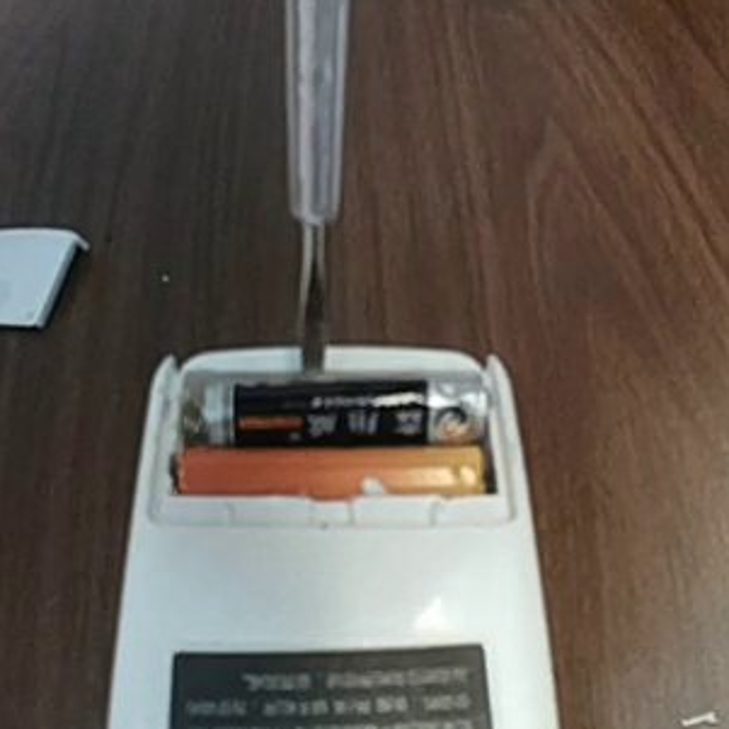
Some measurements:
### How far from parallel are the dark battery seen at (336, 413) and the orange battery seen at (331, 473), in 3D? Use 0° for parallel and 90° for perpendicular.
3°.

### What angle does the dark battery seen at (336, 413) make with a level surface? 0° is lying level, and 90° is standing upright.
15°.

